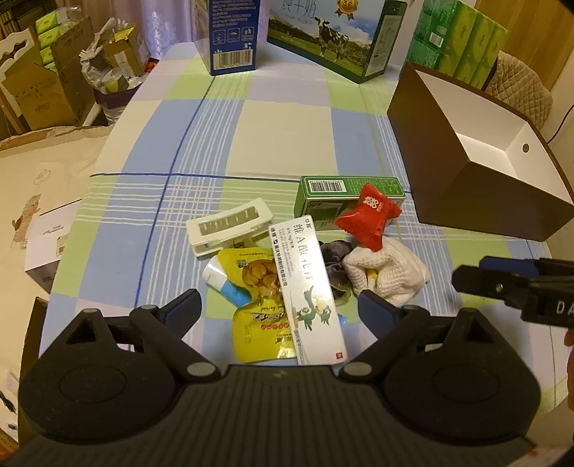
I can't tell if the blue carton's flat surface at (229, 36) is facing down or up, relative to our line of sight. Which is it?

down

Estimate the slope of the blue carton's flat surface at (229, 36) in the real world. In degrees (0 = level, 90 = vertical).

90°

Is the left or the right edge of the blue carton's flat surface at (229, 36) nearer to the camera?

left

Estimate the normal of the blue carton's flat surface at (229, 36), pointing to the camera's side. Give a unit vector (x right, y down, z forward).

x=0.39, y=0.83, z=-0.40

